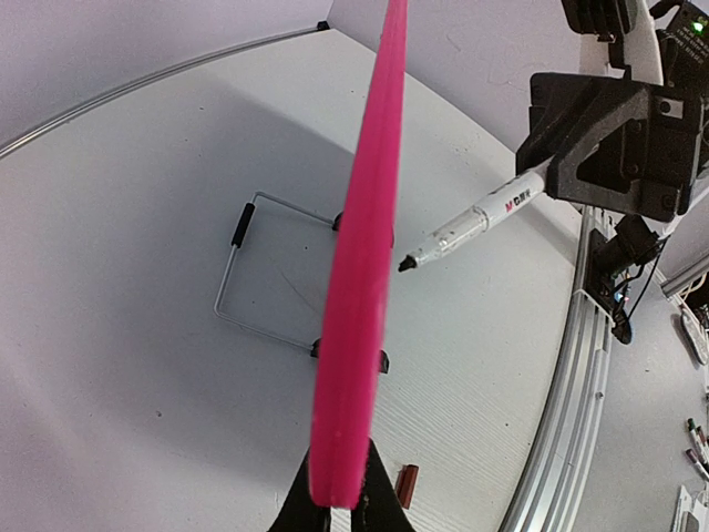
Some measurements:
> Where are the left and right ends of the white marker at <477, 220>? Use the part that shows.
<399, 271> and <554, 167>
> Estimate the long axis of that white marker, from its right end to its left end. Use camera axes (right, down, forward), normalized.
(-0.82, 0.49, -0.30)
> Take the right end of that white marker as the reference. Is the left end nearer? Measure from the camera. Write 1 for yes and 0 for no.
1
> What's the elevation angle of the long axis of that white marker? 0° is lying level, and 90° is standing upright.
18 degrees
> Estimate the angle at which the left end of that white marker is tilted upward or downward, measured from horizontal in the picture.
34 degrees downward
